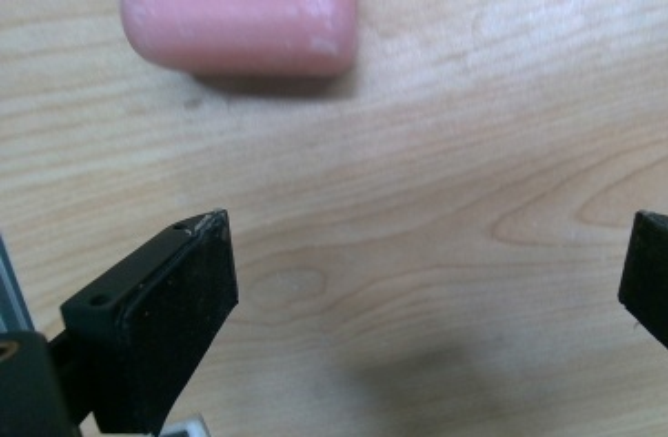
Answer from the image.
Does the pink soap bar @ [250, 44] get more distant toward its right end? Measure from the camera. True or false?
False

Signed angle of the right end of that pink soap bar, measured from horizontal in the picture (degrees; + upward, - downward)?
0

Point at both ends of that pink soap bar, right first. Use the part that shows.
[356, 44] and [128, 43]

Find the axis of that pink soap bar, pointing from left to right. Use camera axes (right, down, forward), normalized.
x=1.00, y=-0.01, z=-0.08

